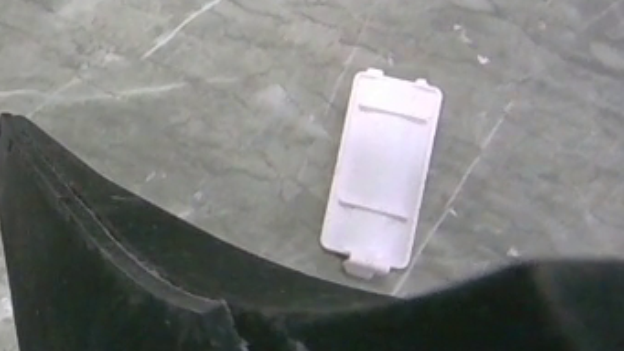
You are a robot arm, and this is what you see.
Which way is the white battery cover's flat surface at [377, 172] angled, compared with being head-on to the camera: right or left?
Right
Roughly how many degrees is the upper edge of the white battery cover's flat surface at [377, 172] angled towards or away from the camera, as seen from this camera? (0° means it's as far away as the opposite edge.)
0°
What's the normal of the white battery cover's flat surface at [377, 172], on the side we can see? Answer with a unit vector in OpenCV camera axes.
x=0.20, y=0.00, z=-0.98
